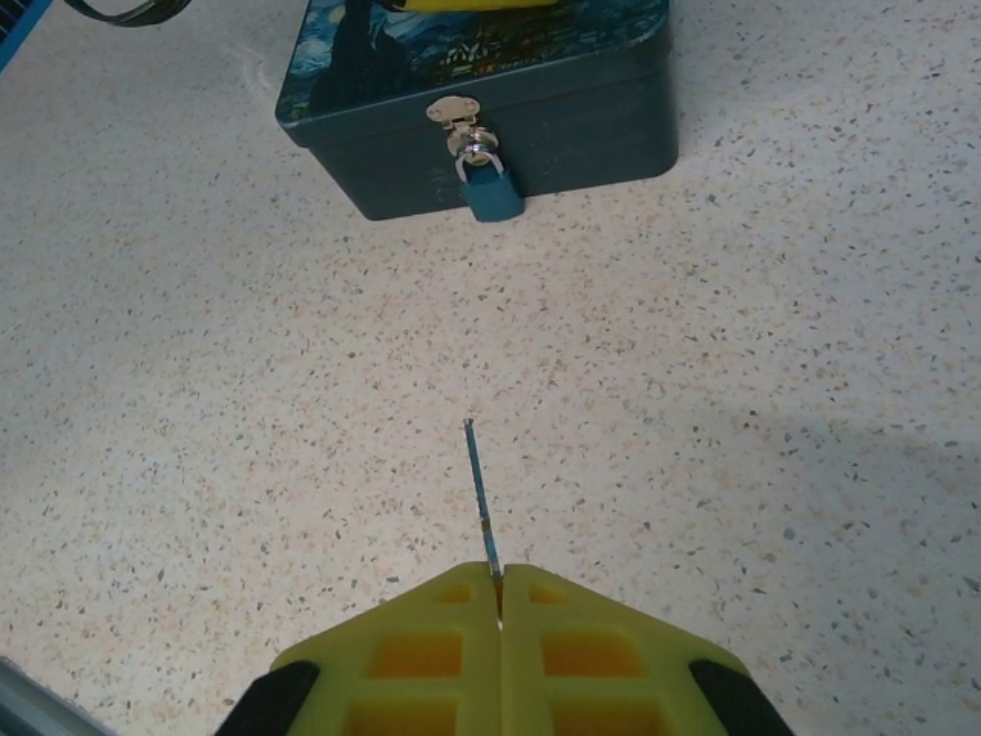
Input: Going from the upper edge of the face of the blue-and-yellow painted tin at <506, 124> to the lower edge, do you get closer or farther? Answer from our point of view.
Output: farther
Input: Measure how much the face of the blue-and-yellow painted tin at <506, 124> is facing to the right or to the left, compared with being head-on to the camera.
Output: to the left by 4 degrees
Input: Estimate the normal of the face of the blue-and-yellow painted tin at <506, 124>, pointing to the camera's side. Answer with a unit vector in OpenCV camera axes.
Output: (-0.07, 0.92, -0.38)
